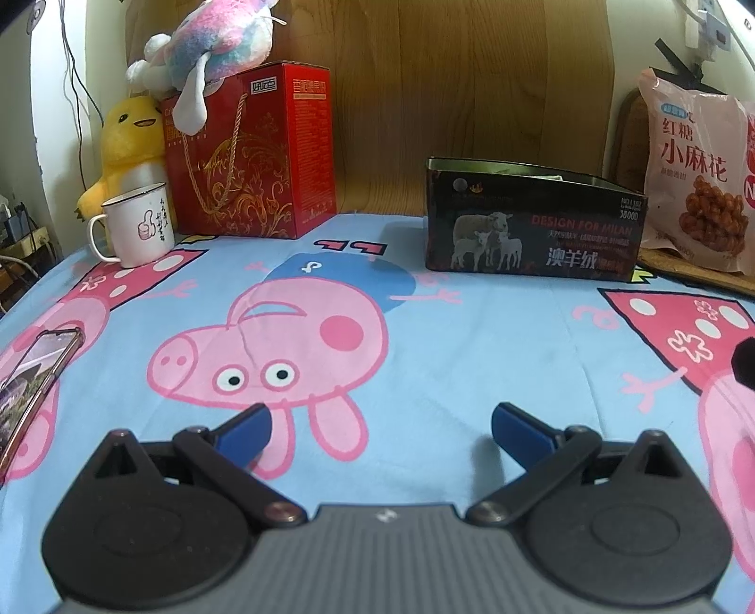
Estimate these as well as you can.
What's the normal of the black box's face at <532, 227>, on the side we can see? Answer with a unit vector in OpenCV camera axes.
x=-0.10, y=0.49, z=-0.87
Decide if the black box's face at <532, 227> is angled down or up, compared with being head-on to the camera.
down
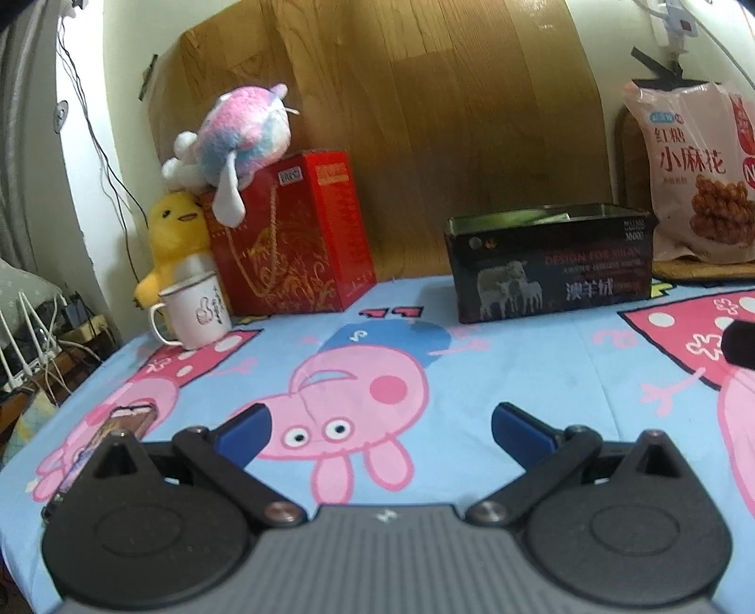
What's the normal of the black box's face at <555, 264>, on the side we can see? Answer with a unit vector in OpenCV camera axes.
x=-0.18, y=0.35, z=-0.92
